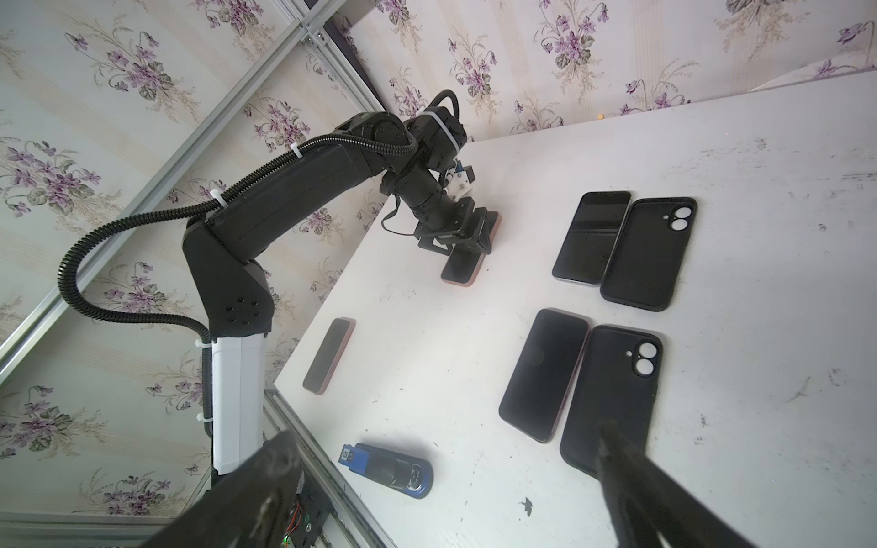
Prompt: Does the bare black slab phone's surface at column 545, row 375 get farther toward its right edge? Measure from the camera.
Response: no

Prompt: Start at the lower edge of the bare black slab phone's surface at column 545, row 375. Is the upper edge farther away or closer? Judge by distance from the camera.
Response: farther away

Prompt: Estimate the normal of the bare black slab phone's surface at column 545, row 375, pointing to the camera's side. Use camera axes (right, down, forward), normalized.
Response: [-0.57, -0.50, -0.65]

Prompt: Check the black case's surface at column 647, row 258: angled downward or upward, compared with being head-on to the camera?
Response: up

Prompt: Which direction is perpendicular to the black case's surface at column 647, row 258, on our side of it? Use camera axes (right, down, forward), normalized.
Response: [-0.55, -0.53, -0.65]

